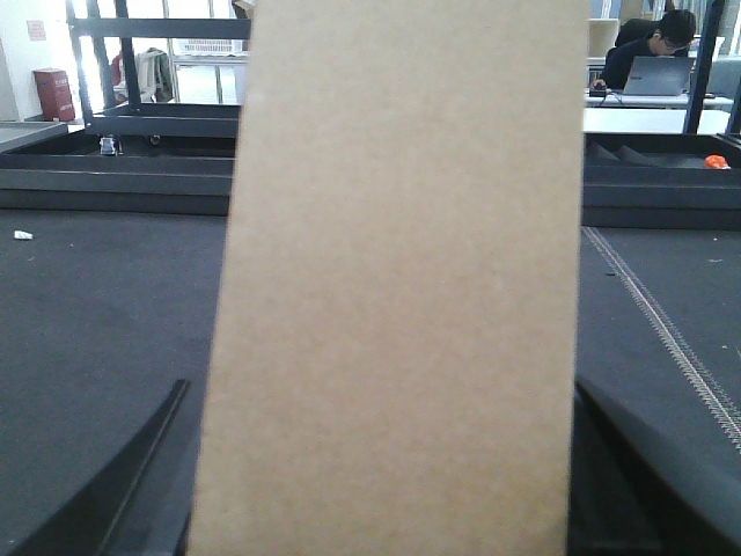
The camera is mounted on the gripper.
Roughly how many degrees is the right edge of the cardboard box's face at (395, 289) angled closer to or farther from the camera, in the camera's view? 0°
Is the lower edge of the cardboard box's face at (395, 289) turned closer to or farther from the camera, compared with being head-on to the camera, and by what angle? closer to the camera by 2°
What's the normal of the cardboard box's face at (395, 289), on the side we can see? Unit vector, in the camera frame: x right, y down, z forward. (-0.04, -0.06, -1.00)
